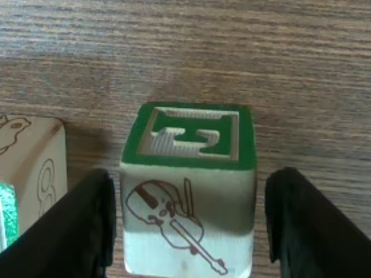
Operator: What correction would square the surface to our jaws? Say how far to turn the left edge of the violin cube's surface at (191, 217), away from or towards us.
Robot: turn it 1 degree towards us
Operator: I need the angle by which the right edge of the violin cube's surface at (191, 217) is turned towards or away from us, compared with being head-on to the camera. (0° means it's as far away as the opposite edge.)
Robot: 2 degrees towards us
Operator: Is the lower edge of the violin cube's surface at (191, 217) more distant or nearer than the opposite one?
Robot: more distant
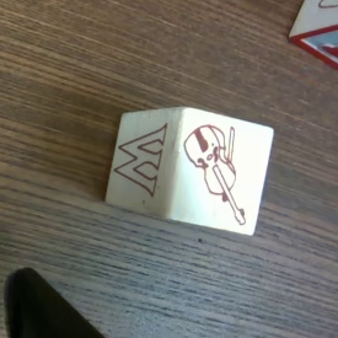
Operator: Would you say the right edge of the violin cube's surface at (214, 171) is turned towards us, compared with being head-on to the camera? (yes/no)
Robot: no
